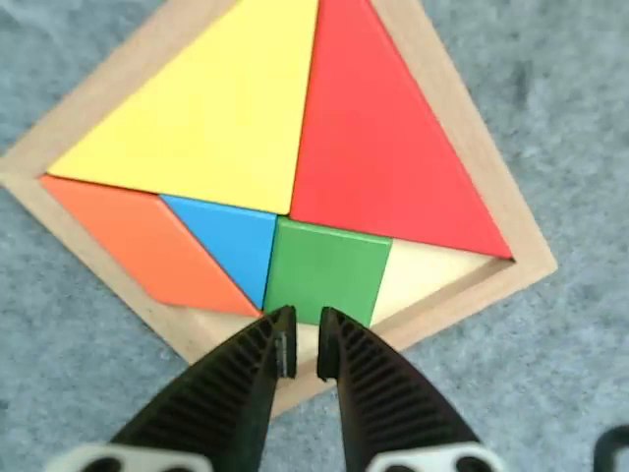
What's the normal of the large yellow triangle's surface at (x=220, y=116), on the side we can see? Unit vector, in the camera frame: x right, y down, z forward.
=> (-0.04, 0.44, -0.90)
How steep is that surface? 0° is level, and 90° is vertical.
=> 1 degree
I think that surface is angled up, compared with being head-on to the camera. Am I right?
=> Nope
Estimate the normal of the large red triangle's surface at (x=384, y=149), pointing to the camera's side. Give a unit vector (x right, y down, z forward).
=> (-0.02, 0.45, -0.89)
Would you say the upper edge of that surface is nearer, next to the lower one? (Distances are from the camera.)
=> Yep
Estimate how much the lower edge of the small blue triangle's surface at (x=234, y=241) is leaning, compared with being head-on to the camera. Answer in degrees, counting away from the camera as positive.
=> 27
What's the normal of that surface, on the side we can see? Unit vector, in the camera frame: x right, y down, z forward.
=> (-0.02, 0.44, -0.90)
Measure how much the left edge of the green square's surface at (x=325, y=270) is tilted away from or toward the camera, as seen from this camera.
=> 0 degrees
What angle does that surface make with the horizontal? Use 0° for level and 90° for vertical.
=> 1 degree
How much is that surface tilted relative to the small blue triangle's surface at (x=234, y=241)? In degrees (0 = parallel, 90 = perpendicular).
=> 1 degree
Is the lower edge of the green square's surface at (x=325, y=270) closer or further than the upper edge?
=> Further
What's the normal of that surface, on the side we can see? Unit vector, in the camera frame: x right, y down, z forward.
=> (-0.03, 0.46, -0.89)
